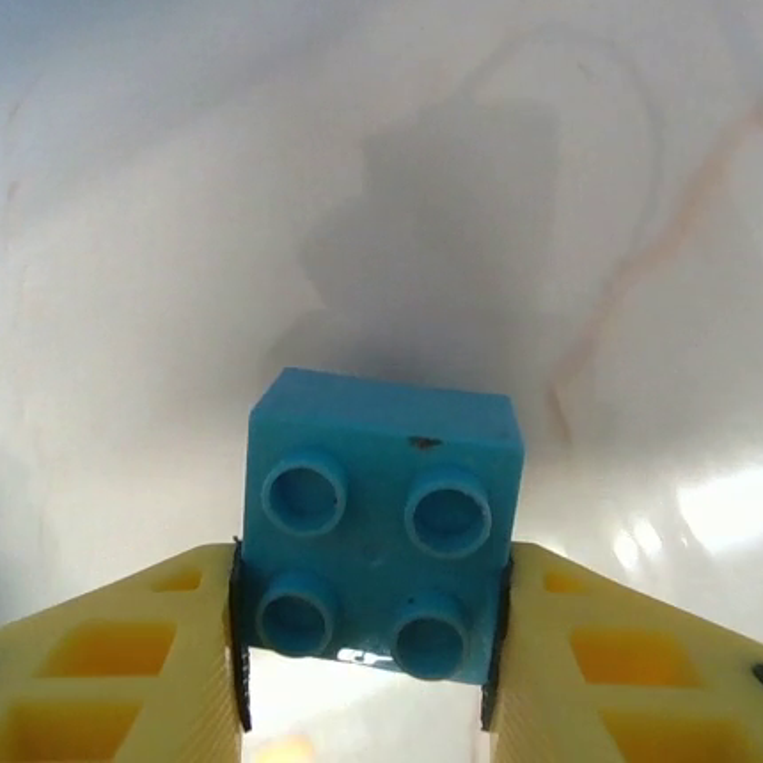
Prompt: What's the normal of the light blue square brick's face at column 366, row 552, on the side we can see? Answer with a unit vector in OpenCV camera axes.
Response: (-0.07, 0.19, -0.98)

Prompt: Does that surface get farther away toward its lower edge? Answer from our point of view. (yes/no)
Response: yes

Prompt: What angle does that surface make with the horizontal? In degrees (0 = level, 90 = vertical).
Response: 5°

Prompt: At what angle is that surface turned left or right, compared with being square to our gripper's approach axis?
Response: left by 5°

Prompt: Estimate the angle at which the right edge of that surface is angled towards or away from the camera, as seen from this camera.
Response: towards by 6°

